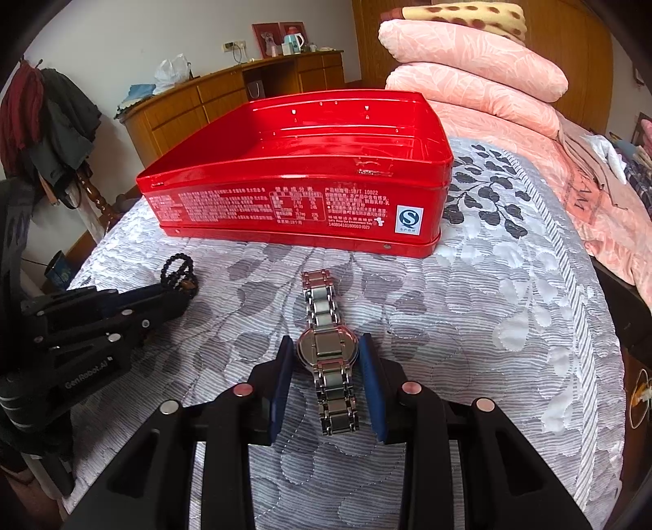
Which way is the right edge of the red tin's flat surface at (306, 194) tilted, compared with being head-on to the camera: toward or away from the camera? Toward the camera
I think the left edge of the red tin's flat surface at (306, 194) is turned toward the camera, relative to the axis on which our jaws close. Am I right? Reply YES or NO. NO
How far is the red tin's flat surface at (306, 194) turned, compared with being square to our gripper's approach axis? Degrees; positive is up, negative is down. -38
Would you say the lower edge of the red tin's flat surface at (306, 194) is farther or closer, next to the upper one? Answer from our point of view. Farther
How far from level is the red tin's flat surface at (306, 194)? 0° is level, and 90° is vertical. 89°
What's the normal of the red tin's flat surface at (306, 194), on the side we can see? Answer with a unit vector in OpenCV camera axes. x=-0.24, y=0.74, z=-0.63
